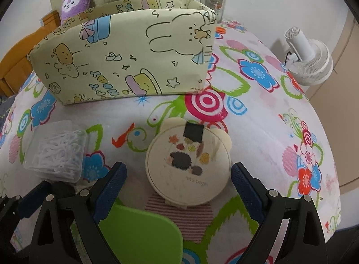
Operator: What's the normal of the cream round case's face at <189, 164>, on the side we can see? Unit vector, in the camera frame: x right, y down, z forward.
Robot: x=0.04, y=-0.46, z=-0.89
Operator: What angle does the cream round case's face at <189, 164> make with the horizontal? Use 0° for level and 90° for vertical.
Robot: 1 degree
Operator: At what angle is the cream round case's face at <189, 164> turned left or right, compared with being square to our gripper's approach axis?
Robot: Right by 2 degrees
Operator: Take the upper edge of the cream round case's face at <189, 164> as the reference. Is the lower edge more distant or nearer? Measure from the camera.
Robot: Nearer
